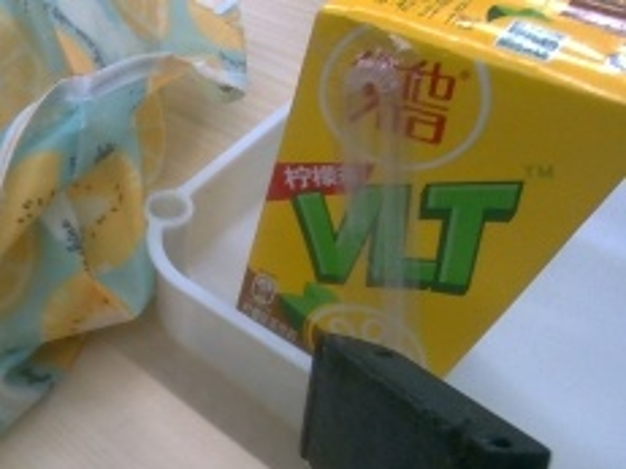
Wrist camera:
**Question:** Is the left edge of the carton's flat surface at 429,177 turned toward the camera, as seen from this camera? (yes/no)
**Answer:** no

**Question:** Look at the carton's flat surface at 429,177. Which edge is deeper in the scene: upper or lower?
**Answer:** lower

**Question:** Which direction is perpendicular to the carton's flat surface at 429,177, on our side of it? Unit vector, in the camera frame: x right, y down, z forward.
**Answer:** x=-0.43, y=0.55, z=-0.71

